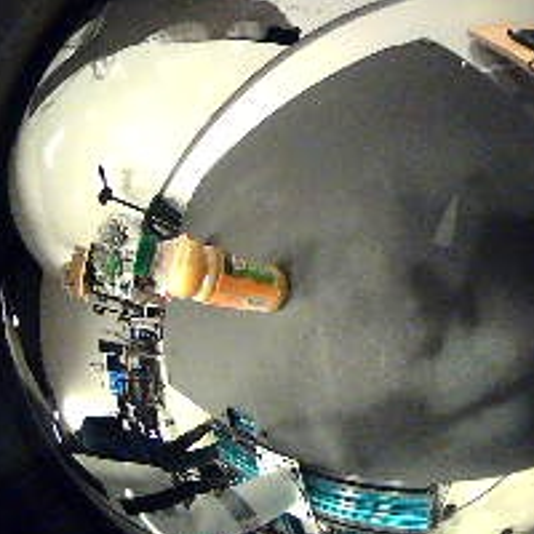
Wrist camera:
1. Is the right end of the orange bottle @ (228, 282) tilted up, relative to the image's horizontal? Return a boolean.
false
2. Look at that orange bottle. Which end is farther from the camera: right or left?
the right end
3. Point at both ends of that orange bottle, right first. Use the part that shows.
(287, 294) and (167, 265)
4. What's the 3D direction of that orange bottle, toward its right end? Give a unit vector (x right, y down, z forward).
[0.78, 0.25, 0.57]
